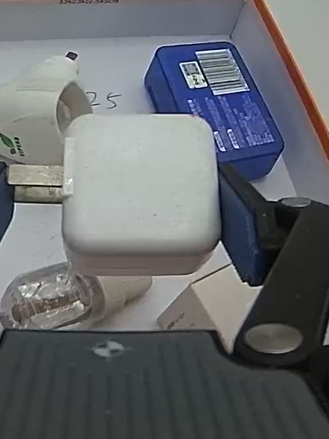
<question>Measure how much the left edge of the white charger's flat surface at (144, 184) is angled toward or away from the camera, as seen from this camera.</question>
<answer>Toward the camera by 2°</answer>
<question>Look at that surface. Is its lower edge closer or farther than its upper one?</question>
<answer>Closer</answer>
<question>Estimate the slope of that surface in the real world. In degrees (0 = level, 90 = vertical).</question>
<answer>12°</answer>
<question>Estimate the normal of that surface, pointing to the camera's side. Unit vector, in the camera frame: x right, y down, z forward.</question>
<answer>x=0.06, y=-0.34, z=-0.94</answer>
